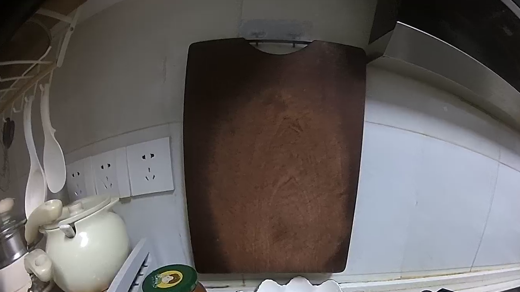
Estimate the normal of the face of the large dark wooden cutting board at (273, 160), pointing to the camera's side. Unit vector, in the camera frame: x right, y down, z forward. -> x=-0.03, y=0.02, z=-1.00
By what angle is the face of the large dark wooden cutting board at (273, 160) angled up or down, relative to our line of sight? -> 5° down.
